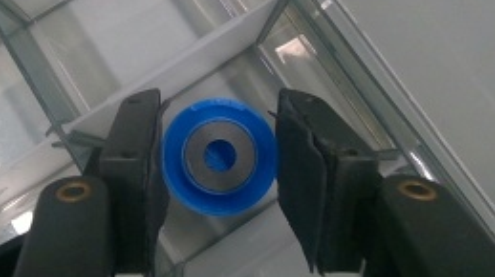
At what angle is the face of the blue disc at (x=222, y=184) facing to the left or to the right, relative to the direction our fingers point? 0 degrees
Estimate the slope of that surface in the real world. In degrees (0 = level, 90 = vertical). 13 degrees
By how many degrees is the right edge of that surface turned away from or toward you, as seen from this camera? 6 degrees away from me
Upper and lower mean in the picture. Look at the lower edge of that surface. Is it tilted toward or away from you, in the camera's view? away from me
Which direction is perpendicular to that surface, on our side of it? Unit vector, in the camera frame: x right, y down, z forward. [0.16, 0.16, -0.97]
